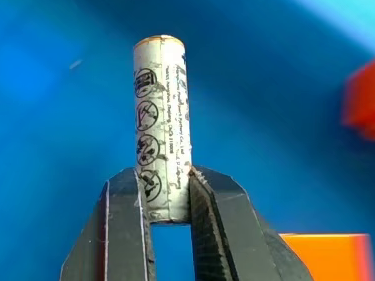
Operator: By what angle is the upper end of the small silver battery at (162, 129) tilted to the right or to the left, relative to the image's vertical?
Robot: To the left by 3°.
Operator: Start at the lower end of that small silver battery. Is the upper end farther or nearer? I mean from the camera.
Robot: Farther.
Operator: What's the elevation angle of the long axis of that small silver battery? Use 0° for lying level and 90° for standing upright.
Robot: 3°.
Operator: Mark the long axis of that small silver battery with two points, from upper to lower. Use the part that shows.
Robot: (157, 35) and (166, 222)
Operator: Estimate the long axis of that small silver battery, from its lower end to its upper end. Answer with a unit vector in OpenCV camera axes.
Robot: [-0.07, -0.94, 0.35]
